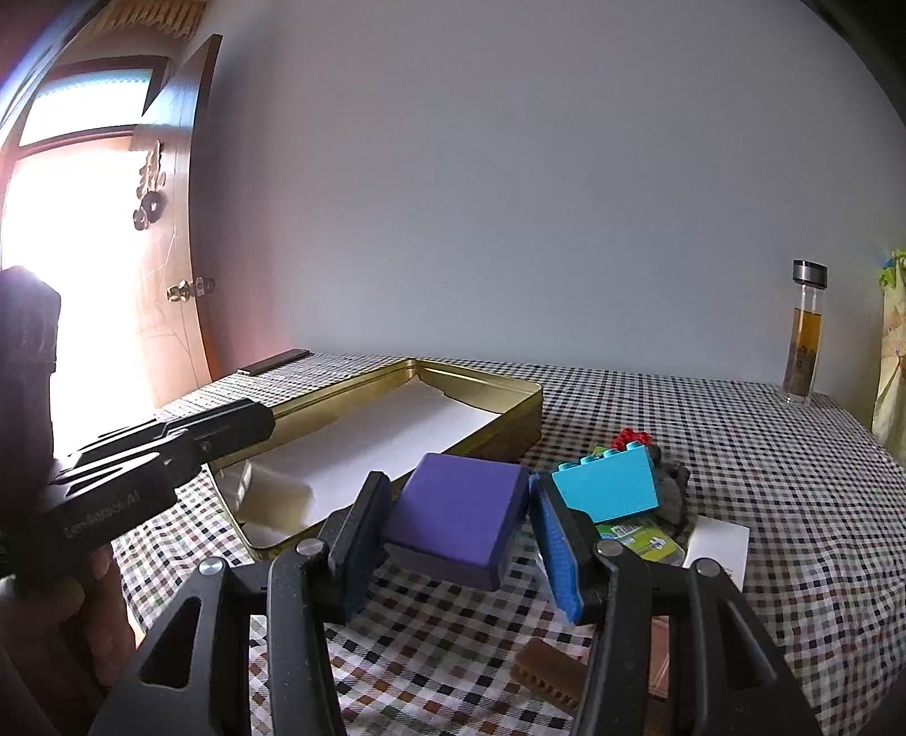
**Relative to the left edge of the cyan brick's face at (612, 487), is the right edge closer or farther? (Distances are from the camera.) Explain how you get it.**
Normal (right, down, forward): [-0.60, -0.29, -0.75]
Result: closer

